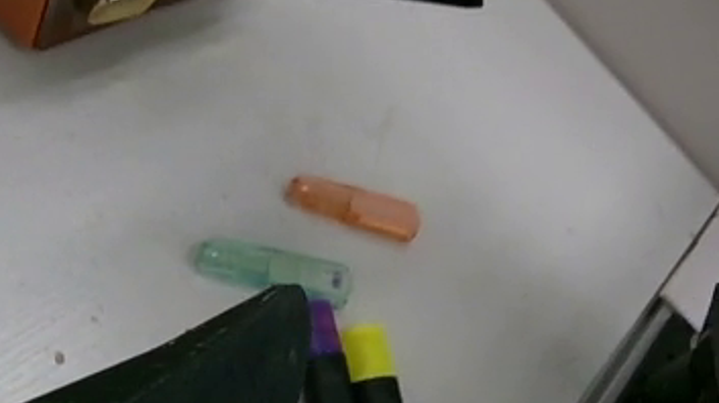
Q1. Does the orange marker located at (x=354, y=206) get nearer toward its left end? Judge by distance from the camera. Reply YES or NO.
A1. YES

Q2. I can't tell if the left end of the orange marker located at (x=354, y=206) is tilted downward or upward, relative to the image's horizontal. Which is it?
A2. Up.

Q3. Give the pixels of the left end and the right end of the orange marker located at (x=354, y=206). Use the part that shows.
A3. (x=287, y=187) and (x=420, y=225)

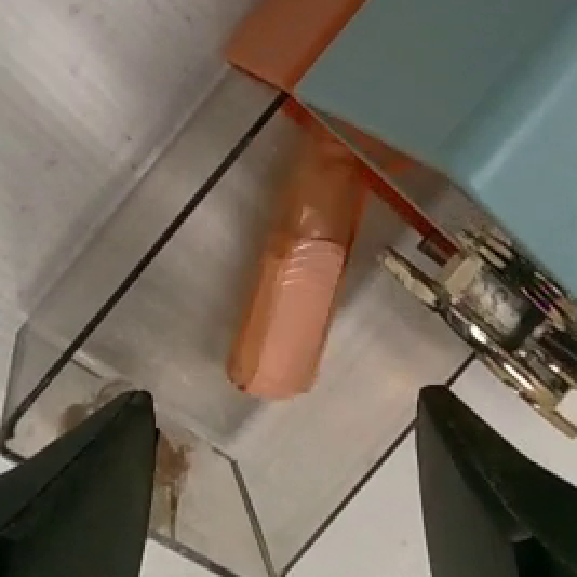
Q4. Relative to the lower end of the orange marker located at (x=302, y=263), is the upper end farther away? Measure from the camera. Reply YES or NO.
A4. NO

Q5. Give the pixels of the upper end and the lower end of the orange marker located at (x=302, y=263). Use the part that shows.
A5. (x=341, y=126) and (x=265, y=398)

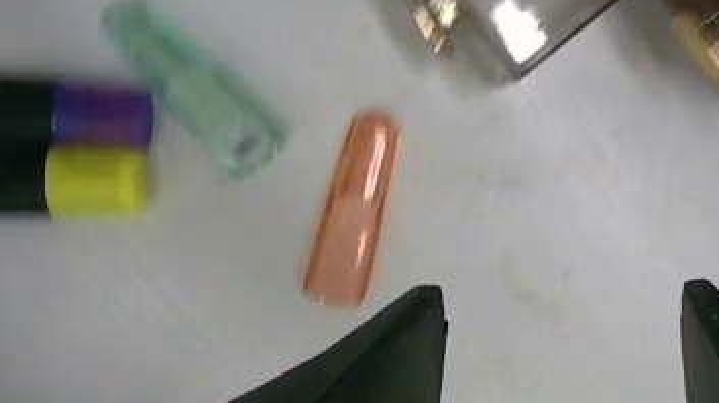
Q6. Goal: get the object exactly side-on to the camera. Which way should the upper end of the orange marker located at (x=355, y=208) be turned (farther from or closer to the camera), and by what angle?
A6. Turn it farther from the camera by 4°.

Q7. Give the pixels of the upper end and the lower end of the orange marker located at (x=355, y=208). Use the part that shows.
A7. (x=381, y=112) and (x=329, y=305)

